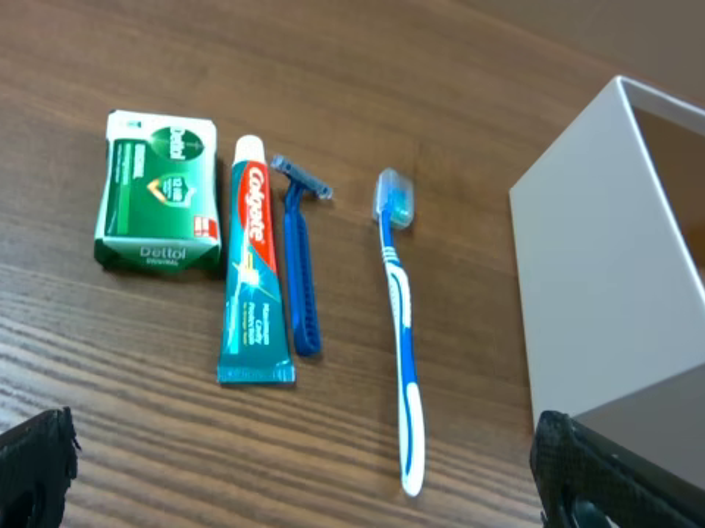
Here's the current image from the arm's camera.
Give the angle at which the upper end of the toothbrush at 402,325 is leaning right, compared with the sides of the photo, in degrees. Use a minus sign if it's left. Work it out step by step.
Ends: upper 387,169; lower 417,496
Result: -5

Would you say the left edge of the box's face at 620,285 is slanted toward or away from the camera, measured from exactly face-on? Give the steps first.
Normal (right, down, forward): (-0.94, -0.29, -0.20)
Result: away

